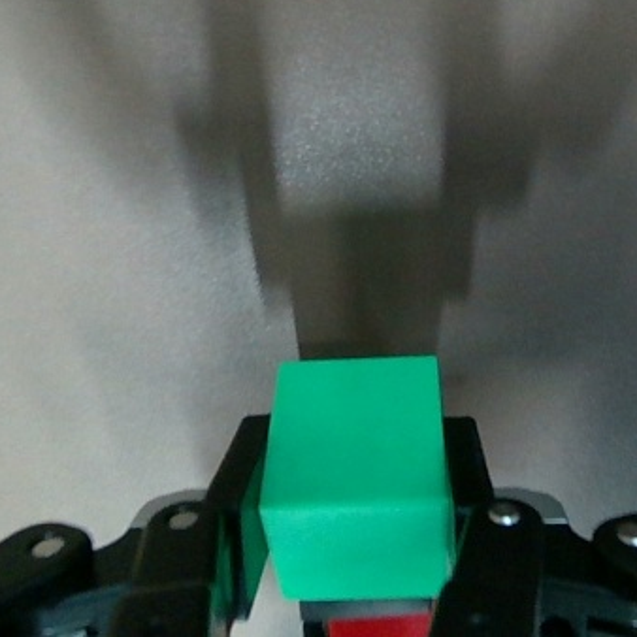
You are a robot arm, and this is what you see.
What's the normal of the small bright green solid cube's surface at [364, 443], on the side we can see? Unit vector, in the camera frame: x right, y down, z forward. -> [-0.07, -0.75, -0.66]
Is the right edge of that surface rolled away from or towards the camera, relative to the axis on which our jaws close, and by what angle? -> Away from the camera by 1°.
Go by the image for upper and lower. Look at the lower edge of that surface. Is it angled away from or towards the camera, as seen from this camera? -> Towards the camera.
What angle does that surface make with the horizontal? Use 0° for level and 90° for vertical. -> 89°.
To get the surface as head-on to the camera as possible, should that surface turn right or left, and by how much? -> Turn it right by 2°.
